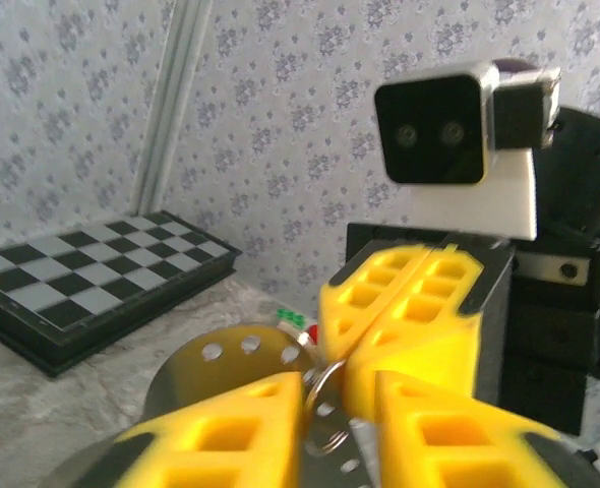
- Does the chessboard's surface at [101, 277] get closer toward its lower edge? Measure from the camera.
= Yes
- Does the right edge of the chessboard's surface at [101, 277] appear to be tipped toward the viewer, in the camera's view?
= No
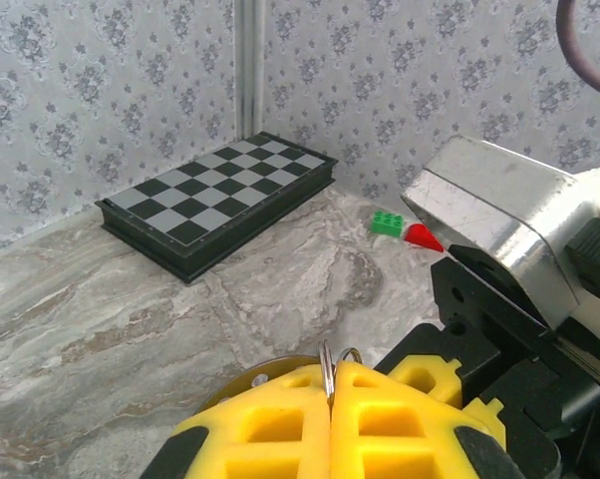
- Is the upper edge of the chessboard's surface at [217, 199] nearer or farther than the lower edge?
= Farther
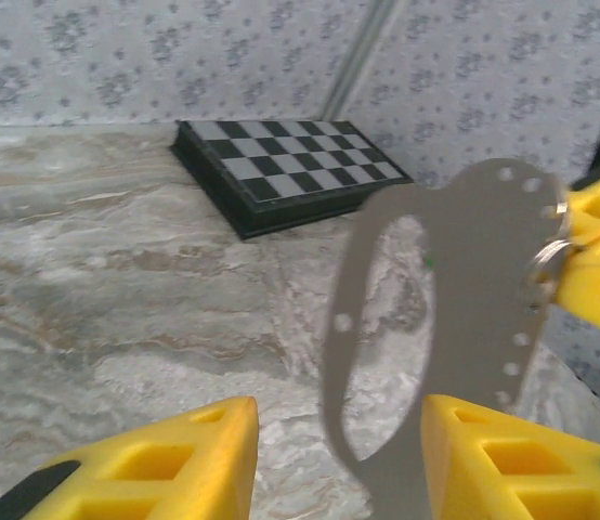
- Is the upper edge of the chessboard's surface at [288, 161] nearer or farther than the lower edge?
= Farther
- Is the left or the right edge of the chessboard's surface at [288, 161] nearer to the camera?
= The left edge
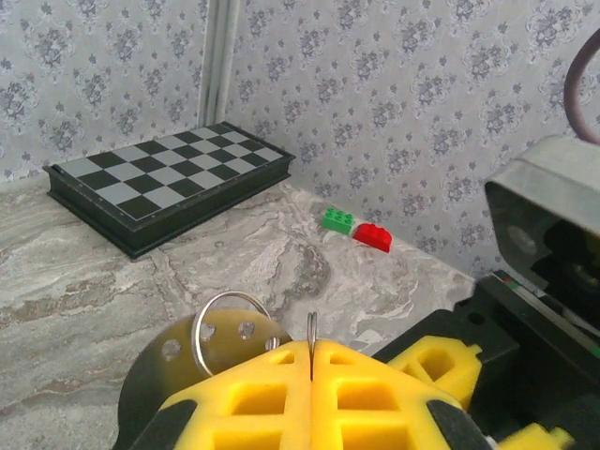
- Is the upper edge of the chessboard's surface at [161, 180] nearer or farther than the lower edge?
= Farther
